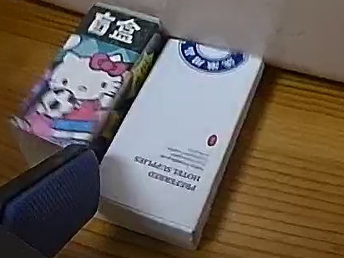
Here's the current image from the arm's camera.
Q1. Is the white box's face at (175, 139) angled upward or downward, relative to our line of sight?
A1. Up.

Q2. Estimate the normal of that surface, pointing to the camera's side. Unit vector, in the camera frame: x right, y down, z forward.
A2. [-0.07, -0.55, -0.83]

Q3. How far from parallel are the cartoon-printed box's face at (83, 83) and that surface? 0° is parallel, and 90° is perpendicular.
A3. 4°.

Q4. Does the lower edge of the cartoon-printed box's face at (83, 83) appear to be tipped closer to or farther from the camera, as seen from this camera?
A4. Closer.

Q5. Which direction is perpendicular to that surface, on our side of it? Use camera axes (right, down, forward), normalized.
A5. [0.00, -0.52, -0.85]

